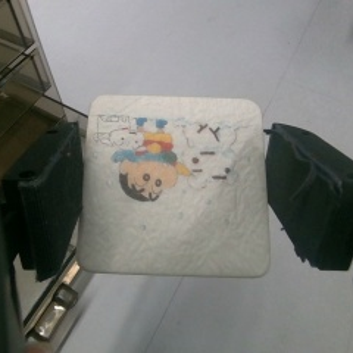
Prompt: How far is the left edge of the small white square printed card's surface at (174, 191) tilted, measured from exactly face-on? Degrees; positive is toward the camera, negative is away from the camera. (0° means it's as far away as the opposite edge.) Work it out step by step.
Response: Normal (right, down, forward): [0.07, -0.23, -0.97]
Result: 4

